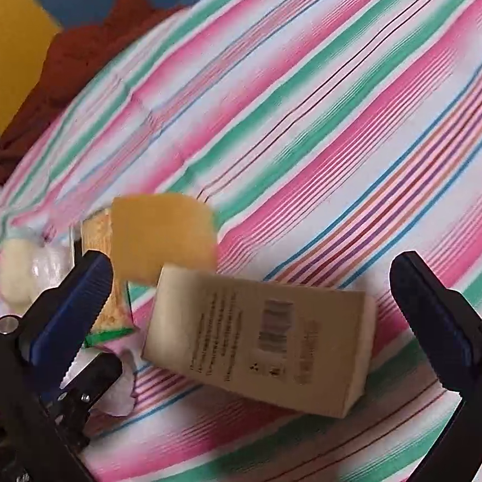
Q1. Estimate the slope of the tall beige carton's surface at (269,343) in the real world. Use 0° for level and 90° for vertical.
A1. 2°

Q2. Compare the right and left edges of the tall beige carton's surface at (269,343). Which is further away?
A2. left

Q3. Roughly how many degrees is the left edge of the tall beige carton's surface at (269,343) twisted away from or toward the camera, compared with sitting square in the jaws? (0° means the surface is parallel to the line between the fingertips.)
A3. 26° away

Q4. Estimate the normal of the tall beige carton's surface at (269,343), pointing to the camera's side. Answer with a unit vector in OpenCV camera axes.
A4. x=-0.45, y=-0.24, z=-0.86

